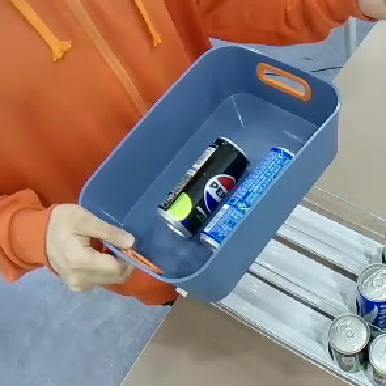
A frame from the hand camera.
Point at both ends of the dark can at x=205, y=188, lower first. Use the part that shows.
x=172, y=228 and x=239, y=148
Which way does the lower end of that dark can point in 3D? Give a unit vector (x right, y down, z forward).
[-0.63, 0.76, -0.14]
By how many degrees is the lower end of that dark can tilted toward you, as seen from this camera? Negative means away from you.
10
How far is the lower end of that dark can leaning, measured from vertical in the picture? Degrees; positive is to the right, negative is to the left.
-40
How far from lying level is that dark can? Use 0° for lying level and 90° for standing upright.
6°
